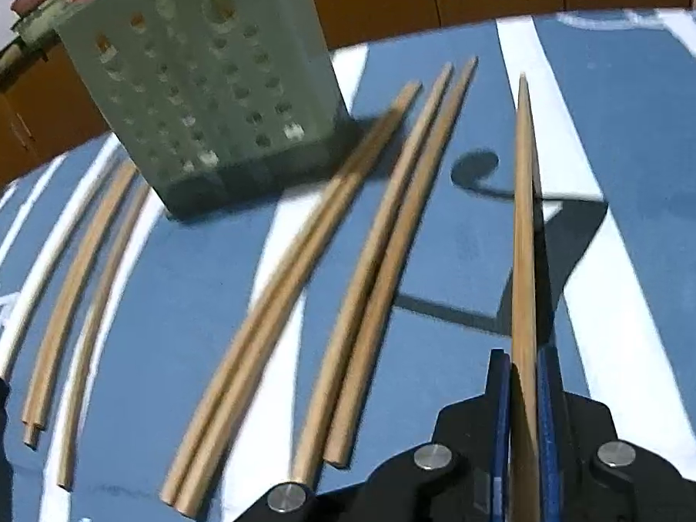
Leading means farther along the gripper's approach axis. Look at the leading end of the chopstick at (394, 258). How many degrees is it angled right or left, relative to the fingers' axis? 6° right
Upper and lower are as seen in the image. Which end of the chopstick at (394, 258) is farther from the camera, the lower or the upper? the upper end
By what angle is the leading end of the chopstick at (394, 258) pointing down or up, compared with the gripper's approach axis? 33° up
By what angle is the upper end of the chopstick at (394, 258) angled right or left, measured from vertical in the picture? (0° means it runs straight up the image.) 19° right
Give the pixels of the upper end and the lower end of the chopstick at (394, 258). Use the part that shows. (472, 56) and (333, 464)
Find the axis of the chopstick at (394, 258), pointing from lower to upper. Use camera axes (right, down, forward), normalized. x=0.32, y=-0.76, z=0.56
